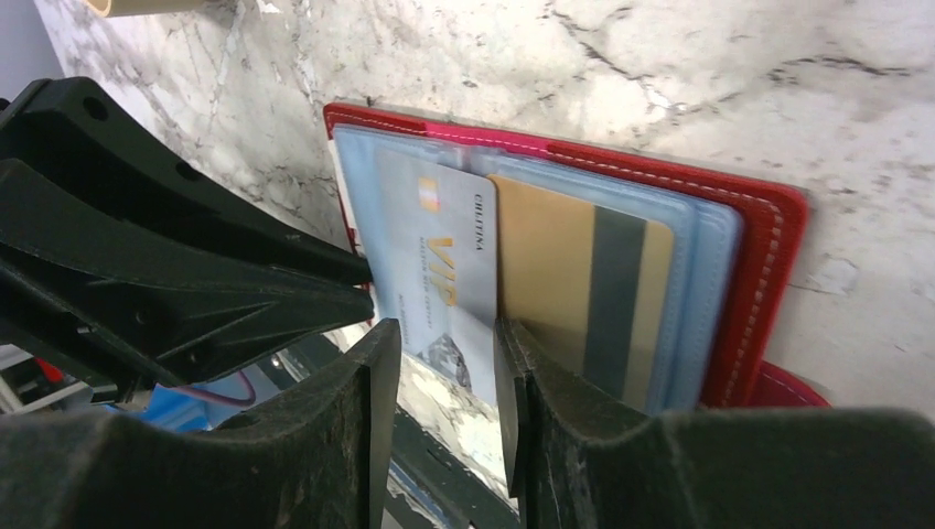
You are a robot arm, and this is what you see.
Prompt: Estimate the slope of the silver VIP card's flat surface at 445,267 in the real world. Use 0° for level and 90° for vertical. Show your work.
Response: Normal (right, down, forward): [-0.66, 0.41, -0.63]
Up: [-0.69, 0.39, -0.61]
Result: 2 degrees

